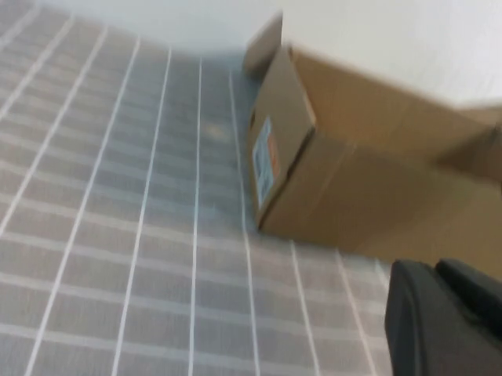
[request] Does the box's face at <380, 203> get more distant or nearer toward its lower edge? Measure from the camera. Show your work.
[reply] Normal (right, down, forward): [0.03, 0.63, -0.78]
Result: More distant
